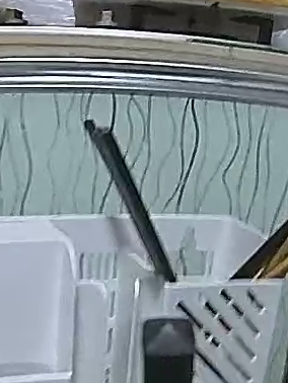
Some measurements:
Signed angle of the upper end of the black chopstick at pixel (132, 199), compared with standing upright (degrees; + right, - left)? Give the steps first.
Ends: upper (93, 116); lower (170, 283)
Axis, lower to upper (right, down, forward): [-0.37, -0.84, -0.38]
Up: [0.10, -0.98, -0.18]
Result: -28

